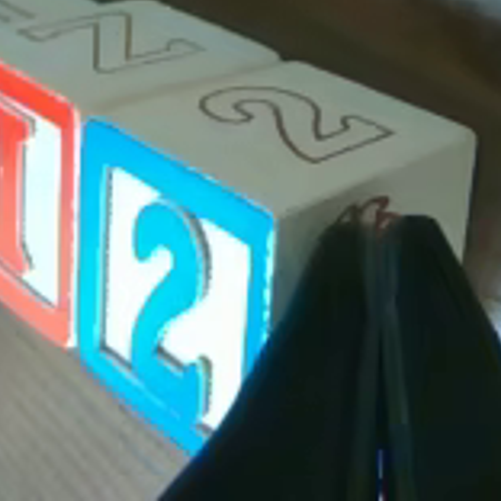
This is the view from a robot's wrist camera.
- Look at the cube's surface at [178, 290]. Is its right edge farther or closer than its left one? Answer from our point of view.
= closer
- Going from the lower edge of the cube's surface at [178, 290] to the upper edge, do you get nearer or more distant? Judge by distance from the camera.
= nearer
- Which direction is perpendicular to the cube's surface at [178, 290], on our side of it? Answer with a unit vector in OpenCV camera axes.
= [-0.73, 0.24, -0.64]
